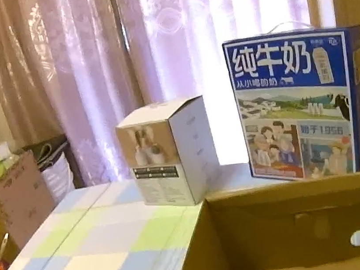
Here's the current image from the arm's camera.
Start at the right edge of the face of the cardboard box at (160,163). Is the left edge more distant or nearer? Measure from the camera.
More distant.
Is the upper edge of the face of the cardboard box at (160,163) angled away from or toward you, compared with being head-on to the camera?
Toward.
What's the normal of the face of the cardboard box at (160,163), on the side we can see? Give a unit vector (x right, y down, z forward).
(-0.48, 0.40, -0.78)
